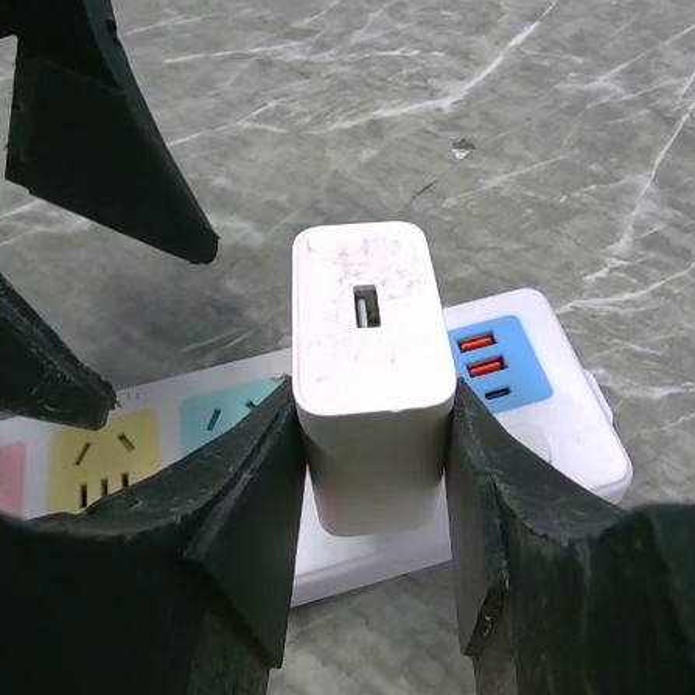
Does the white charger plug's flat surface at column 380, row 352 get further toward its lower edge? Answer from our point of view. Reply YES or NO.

NO

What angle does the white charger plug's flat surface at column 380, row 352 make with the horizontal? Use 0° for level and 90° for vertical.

8 degrees.

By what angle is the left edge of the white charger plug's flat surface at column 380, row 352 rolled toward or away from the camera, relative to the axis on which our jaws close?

1 degree toward.

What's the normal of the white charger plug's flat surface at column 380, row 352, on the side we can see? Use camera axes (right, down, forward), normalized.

(-0.05, -0.63, -0.78)

